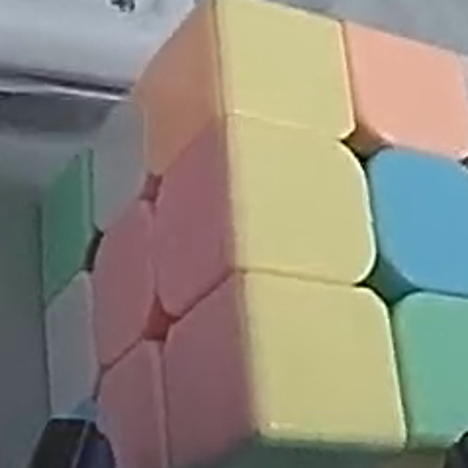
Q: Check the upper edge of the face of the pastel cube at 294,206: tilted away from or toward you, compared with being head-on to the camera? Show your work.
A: Normal (right, down, forward): [0.43, -0.41, -0.81]
Result: away from me
